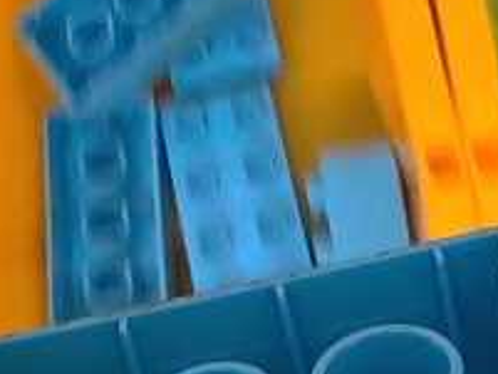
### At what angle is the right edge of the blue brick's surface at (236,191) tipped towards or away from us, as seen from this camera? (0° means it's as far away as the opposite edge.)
towards us by 7 degrees

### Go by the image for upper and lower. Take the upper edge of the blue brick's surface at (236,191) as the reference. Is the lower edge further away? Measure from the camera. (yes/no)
no

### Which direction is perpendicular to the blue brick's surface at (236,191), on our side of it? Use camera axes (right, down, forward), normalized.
(-0.11, -0.22, -0.97)

